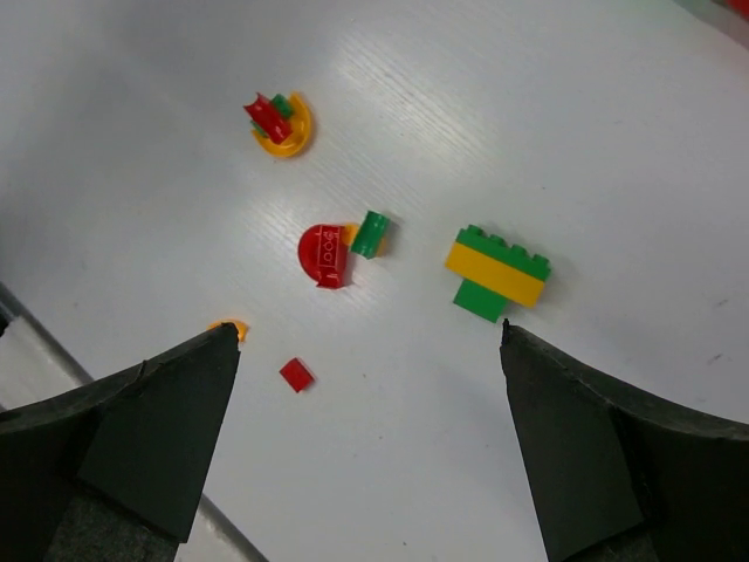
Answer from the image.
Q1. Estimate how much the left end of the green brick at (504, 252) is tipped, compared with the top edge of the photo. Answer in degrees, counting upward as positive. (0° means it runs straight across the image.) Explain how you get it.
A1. Ends: left (459, 231); right (550, 274)
Result: 26

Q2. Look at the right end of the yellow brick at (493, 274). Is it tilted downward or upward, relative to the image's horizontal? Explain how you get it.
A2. Ends: right (539, 295); left (449, 253)
Result: Downward.

